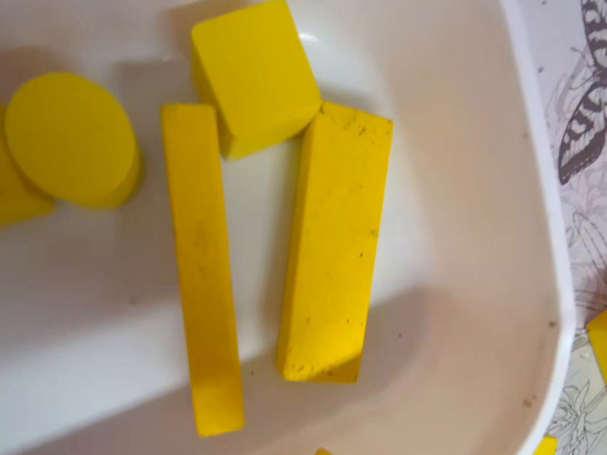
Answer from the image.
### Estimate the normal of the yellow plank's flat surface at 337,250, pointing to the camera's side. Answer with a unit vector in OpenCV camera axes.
[0.24, -0.06, -0.97]

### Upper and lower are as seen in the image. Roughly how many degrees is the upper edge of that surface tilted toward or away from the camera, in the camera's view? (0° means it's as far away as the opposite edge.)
1 degree away from the camera.

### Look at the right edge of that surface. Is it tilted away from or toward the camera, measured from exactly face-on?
Away from the camera.

